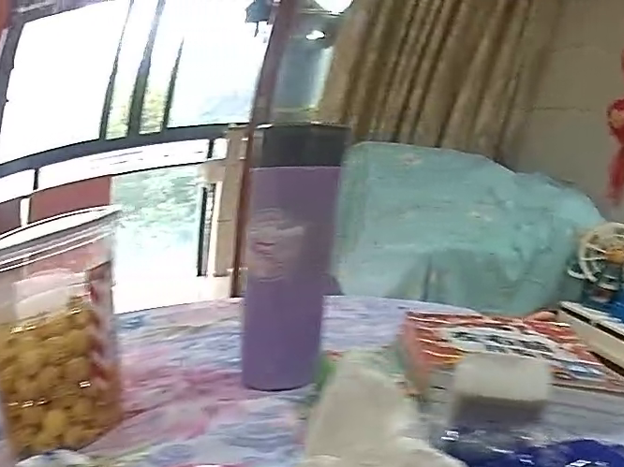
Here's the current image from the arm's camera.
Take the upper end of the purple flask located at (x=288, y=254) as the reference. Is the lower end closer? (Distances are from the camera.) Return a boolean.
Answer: false
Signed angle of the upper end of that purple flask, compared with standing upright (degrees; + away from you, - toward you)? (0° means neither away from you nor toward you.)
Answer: -2
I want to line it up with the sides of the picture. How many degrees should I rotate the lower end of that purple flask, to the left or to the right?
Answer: turn it right by 4°
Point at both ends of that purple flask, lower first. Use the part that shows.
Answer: (x=284, y=390) and (x=302, y=122)
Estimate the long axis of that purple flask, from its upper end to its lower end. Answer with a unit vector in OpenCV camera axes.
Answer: [-0.03, 0.99, 0.13]
